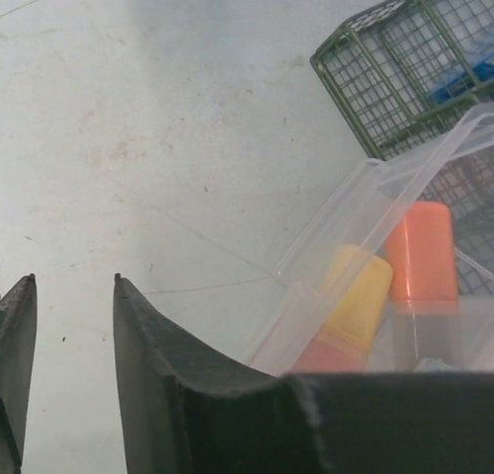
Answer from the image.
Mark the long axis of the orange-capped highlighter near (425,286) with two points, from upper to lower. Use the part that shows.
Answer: (420,201) and (430,374)
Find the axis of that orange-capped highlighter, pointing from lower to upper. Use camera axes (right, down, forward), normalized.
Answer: [0.00, -0.99, 0.16]
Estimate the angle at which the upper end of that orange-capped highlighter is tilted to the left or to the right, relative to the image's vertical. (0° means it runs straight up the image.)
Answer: 3 deg left
